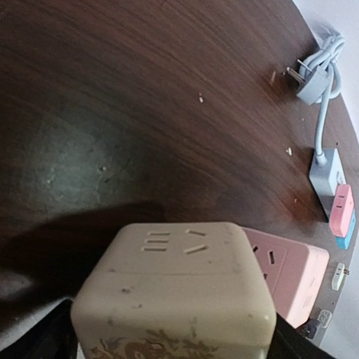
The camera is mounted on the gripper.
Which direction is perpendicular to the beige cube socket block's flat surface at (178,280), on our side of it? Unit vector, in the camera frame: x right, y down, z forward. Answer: (-0.04, -0.96, -0.28)
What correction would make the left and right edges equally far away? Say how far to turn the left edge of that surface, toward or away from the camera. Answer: turn it toward the camera by 3°
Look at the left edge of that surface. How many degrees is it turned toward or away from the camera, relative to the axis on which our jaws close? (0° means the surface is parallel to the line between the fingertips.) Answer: away by 3°
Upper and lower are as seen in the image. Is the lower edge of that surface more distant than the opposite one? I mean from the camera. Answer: no
